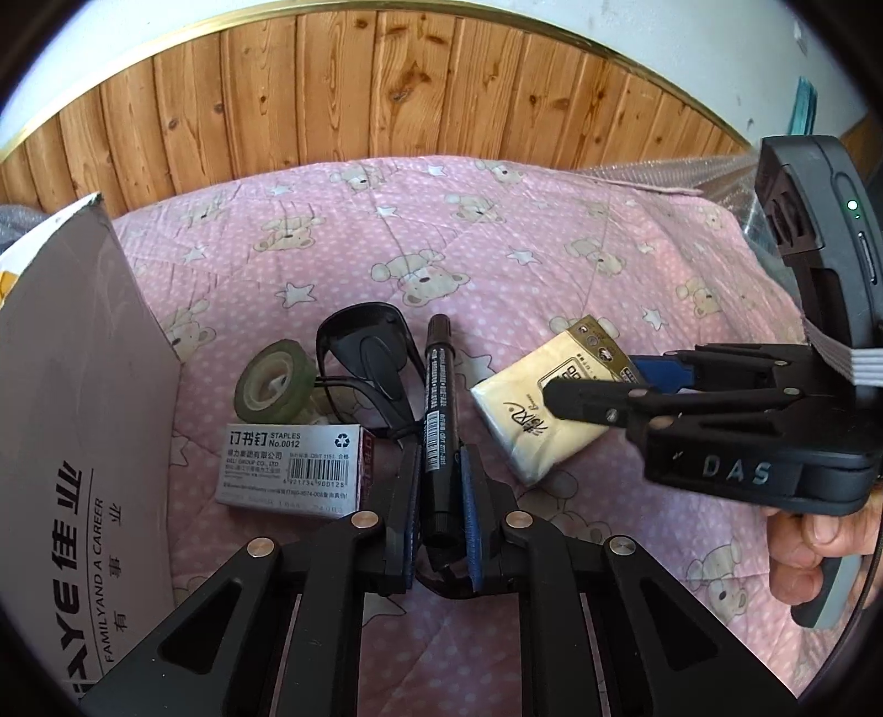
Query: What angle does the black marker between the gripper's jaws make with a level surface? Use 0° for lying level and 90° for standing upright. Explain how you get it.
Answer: Ends: lower x=443, y=551; upper x=437, y=314
Axis, upper to lower (right, down, forward): [0.02, 0.58, -0.82]
Up: [0.12, -0.61, -0.78]
Result: 17°
